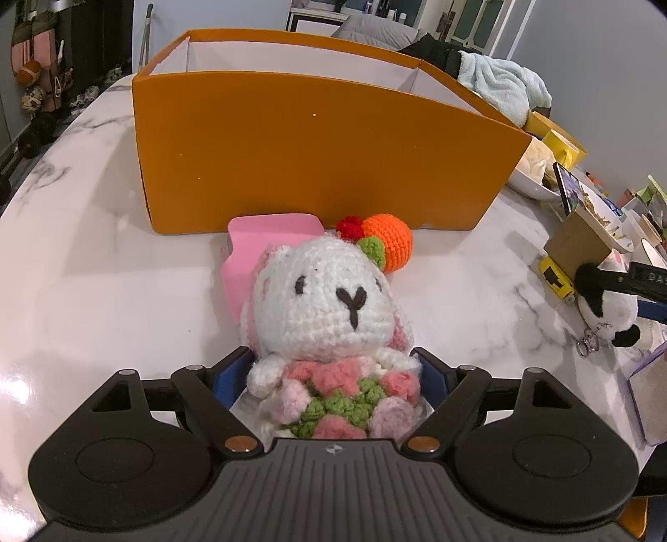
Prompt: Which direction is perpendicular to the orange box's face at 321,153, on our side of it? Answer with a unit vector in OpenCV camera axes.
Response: x=0.24, y=0.78, z=-0.58

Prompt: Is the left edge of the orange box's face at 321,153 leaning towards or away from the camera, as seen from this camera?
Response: towards the camera

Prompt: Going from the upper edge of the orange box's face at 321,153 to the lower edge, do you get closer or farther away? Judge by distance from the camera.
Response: farther away

